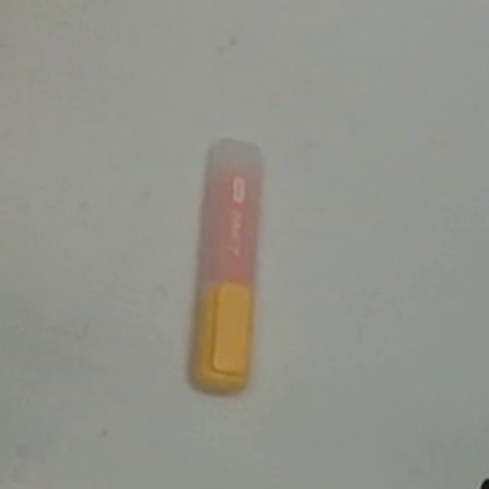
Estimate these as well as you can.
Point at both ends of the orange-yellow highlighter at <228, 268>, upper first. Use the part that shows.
<239, 141> and <217, 392>
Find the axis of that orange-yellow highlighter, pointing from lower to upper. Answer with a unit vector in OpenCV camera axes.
(0.07, -0.86, 0.51)
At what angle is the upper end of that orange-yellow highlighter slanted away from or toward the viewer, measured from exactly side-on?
30 deg away
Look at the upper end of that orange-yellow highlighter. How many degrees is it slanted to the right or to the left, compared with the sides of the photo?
5 deg right
